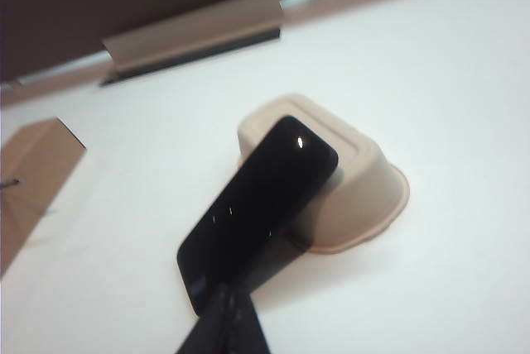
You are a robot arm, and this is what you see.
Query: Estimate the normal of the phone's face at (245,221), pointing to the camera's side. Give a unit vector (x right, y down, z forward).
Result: (-0.58, -0.39, -0.71)
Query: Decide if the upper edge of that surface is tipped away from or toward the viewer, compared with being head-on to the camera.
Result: away from the viewer
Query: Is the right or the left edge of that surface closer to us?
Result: the right edge
